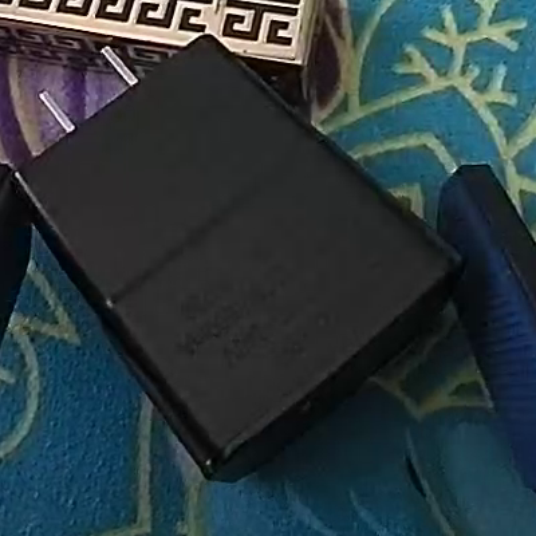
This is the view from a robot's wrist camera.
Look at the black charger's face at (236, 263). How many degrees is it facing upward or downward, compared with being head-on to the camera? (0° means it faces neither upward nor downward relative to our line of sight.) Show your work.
Normal (right, down, forward): [-0.09, -0.30, -0.95]
Result: Upward by 18 degrees.
